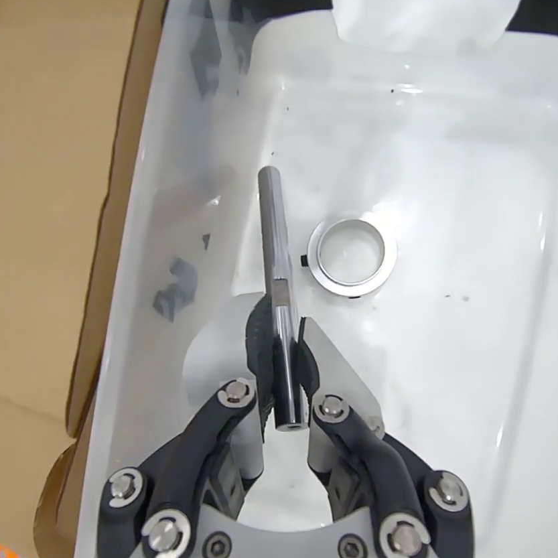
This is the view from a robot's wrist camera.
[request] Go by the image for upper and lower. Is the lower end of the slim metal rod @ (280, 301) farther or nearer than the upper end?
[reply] Nearer.
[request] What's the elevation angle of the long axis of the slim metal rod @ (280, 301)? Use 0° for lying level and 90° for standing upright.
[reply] 19°.
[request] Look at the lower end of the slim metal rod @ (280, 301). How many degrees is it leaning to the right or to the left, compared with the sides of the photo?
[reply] To the right by 4°.
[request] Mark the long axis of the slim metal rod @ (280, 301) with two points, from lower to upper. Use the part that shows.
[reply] (290, 430) and (270, 166)
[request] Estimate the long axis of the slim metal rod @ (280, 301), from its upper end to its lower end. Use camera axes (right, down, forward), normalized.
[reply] x=0.07, y=0.88, z=-0.48
